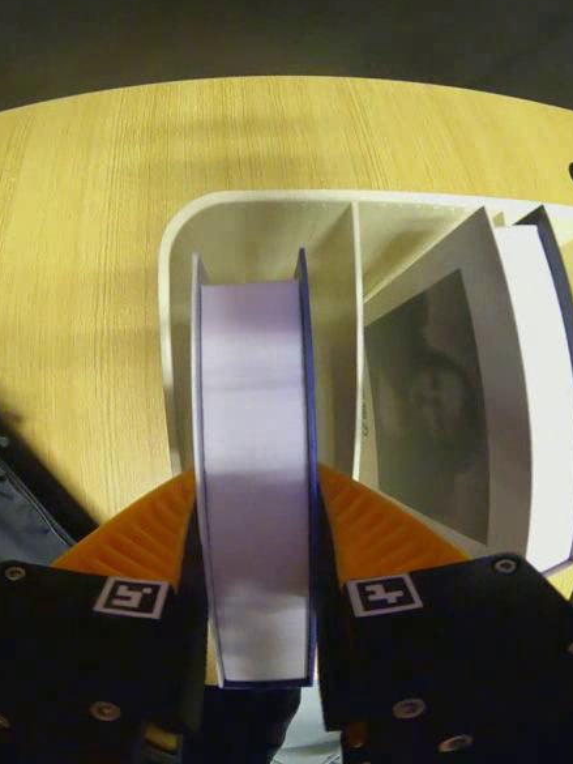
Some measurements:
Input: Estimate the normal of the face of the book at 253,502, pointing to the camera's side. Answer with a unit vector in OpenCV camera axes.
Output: x=0.08, y=-0.12, z=-0.99
